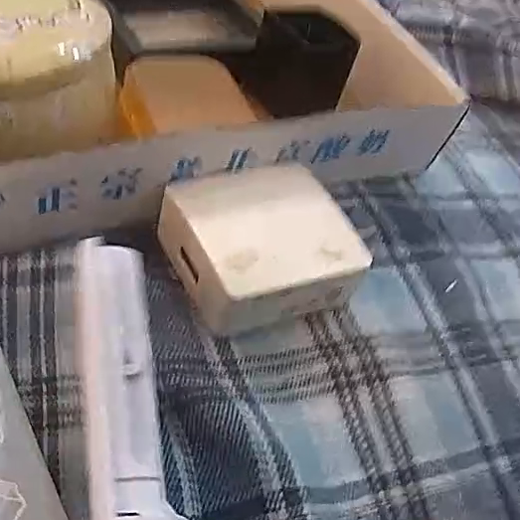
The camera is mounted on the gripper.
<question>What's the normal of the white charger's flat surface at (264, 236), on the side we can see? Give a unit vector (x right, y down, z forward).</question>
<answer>x=0.27, y=-0.62, z=-0.74</answer>
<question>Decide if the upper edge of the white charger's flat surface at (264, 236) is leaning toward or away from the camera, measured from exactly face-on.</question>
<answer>away</answer>
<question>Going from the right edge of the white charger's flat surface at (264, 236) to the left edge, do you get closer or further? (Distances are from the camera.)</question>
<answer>closer</answer>
